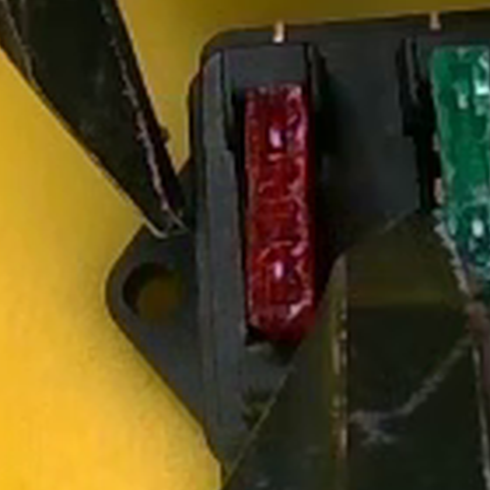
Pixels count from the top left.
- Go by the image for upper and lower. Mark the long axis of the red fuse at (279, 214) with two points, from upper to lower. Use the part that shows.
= (278, 88) and (281, 341)
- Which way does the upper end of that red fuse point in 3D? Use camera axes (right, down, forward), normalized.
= [0.00, -0.98, 0.19]
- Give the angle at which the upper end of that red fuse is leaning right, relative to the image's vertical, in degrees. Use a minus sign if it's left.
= -1
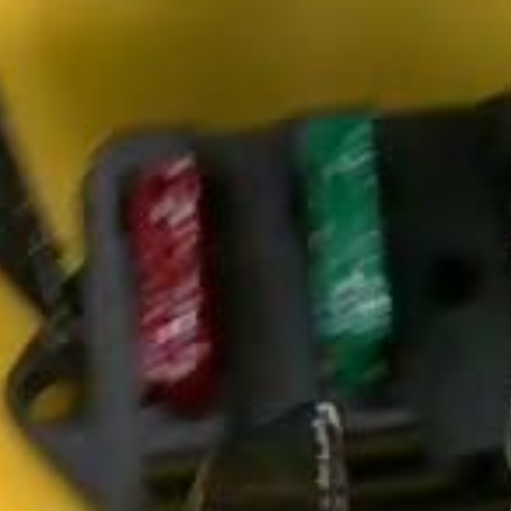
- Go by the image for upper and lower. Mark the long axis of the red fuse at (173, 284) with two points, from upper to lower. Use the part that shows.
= (158, 160) and (187, 408)
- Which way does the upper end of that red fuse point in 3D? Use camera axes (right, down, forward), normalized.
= [-0.13, -0.95, 0.29]
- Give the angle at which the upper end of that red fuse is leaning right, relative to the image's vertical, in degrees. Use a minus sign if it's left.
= -7
